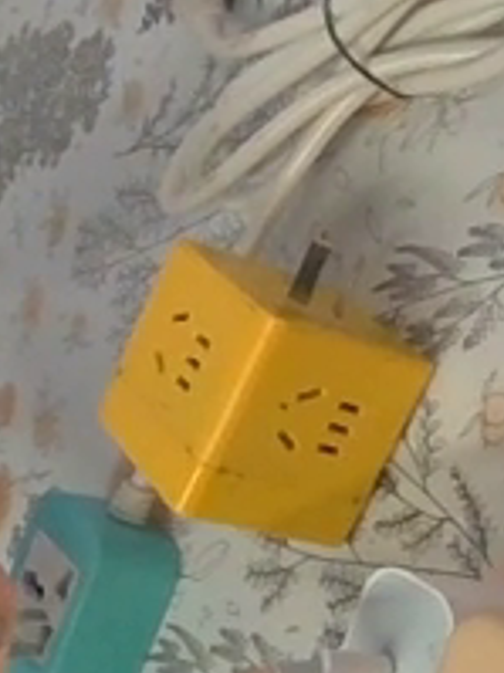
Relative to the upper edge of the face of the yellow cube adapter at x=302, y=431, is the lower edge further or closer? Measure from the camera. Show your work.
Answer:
Normal (right, down, forward): [0.46, 0.41, -0.78]
Result: Further.
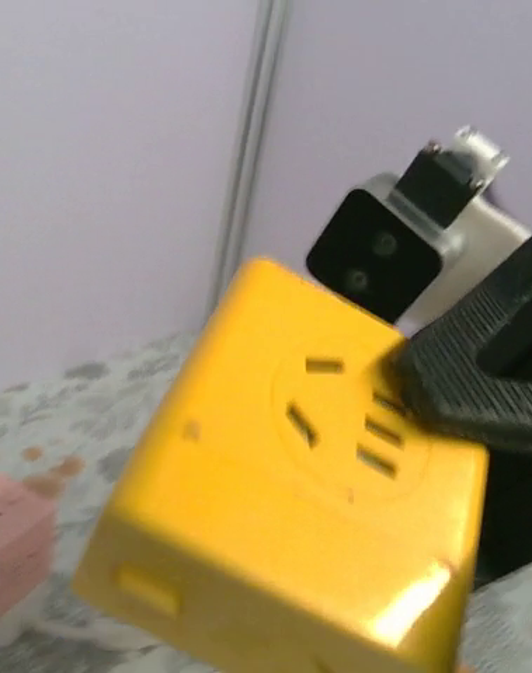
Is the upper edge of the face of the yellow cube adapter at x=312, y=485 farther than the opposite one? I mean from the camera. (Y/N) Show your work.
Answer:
Normal (right, down, forward): [0.30, -0.55, -0.78]
Result: Y
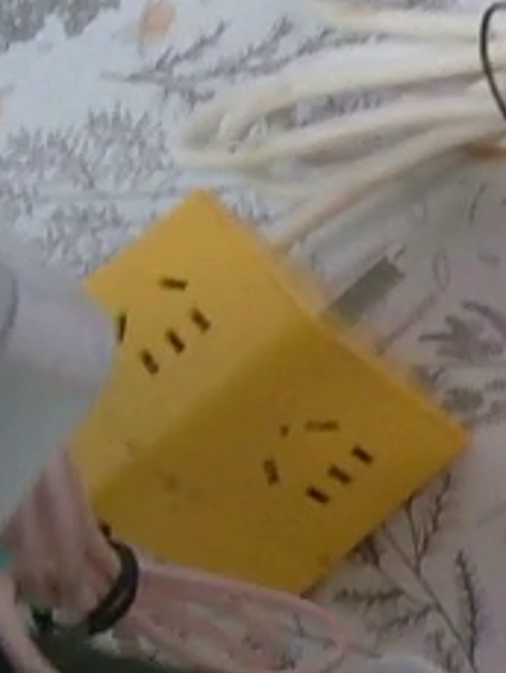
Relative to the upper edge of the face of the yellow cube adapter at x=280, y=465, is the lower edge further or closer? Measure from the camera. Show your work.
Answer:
Normal (right, down, forward): [0.36, 0.53, -0.77]
Result: Further.
